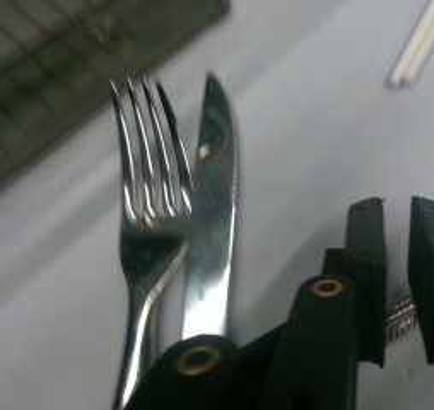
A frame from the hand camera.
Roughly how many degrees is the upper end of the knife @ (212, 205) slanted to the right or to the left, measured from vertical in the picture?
To the right by 4 degrees.
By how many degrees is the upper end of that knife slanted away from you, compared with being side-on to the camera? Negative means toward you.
25
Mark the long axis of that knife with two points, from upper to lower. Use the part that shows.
(222, 75) and (202, 337)
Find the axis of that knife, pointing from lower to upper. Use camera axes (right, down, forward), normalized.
x=0.06, y=-0.92, z=0.38
